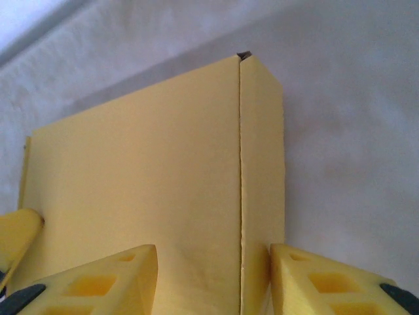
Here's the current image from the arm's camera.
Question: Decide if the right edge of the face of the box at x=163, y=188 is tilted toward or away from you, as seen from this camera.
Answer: Toward me

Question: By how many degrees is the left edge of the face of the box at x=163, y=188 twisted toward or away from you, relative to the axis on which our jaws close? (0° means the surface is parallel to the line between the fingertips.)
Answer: Away from me by 37°

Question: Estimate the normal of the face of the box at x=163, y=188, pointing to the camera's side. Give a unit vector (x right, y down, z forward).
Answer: x=-0.60, y=-0.16, z=-0.79

